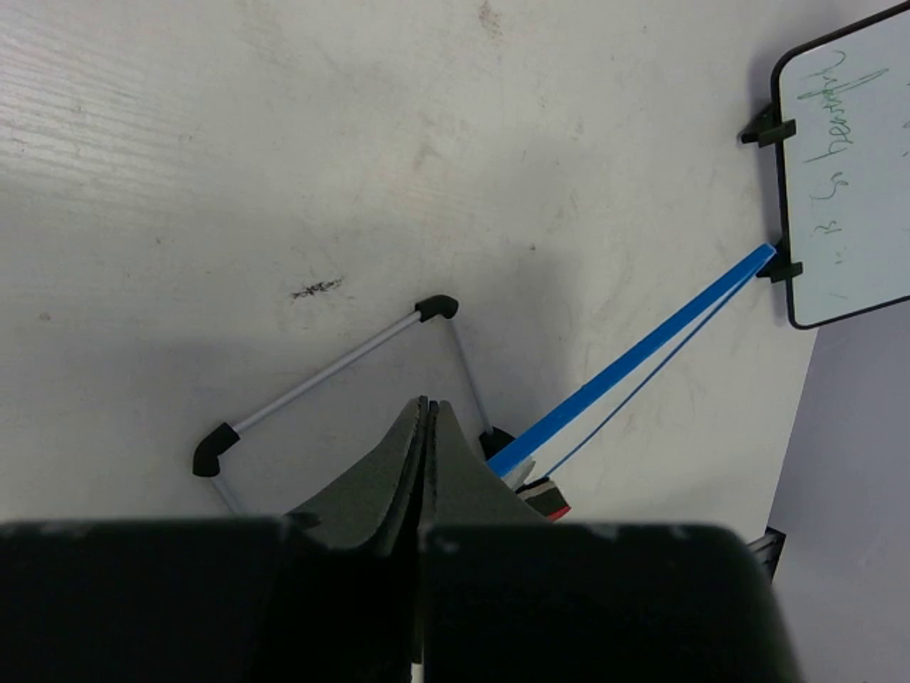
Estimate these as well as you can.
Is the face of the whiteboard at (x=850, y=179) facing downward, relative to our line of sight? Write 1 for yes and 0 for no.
1
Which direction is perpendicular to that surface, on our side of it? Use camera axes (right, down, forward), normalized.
[0.00, 0.61, -0.79]
